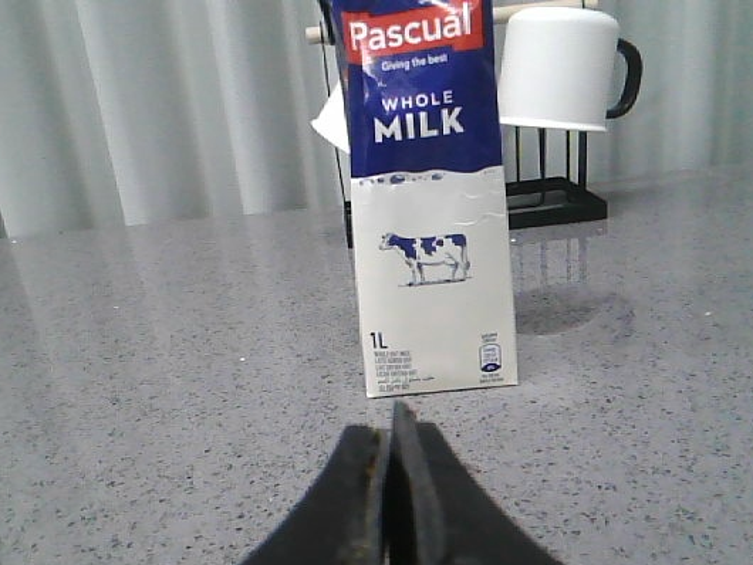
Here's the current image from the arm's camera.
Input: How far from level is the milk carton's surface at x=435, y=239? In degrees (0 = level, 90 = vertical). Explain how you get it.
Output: Normal (right, down, forward): x=0.01, y=0.38, z=-0.93
Up: x=-0.11, y=-0.94, z=-0.32
Result: 86°
